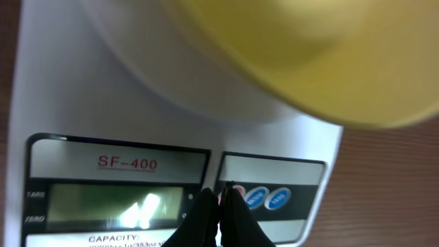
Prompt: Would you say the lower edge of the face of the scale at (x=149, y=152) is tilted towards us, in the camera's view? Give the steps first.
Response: Normal (right, down, forward): (0.33, 0.26, -0.91)
Result: No.

